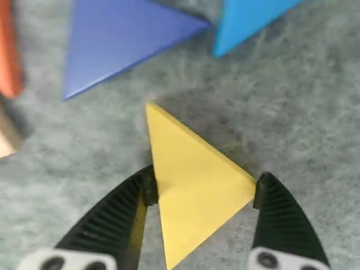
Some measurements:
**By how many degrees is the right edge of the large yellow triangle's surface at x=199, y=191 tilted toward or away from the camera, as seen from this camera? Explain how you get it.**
Normal (right, down, forward): (-0.09, 0.38, -0.92)
Result: 2 degrees toward the camera.

